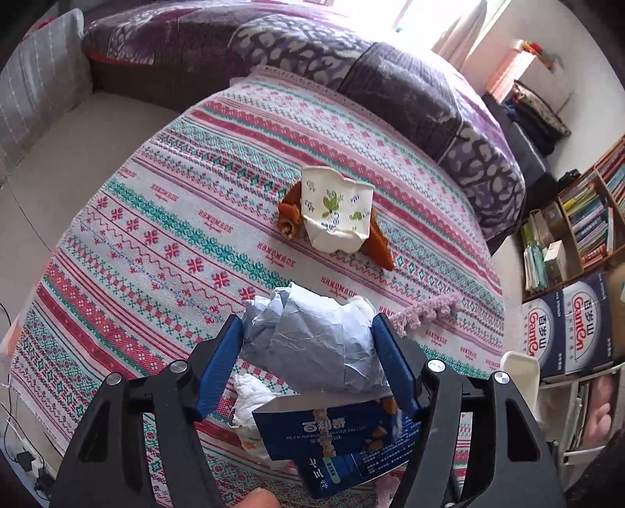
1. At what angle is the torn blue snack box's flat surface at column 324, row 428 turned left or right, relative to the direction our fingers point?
Left by 5°.
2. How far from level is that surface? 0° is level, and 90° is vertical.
31°.
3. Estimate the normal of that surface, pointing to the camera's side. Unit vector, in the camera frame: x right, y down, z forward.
x=-0.05, y=0.00, z=-1.00
